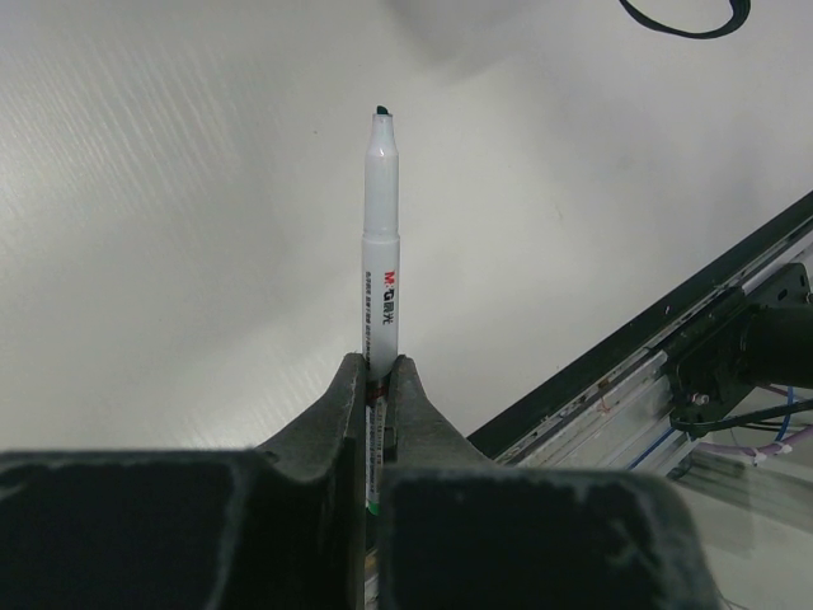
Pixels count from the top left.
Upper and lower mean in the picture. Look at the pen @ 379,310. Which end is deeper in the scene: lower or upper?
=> The lower end.
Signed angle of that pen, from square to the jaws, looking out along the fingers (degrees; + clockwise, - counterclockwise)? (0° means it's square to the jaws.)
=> 4
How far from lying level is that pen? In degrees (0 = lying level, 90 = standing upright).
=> 18 deg.
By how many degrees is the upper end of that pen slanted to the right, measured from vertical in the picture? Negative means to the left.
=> 2
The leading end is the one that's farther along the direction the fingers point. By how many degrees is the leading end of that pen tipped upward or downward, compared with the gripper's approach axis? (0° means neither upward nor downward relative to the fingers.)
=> Upward by 61 deg.
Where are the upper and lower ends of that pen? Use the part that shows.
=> 385,107 and 373,514
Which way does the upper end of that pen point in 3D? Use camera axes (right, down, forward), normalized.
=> (0.05, -0.94, -0.35)
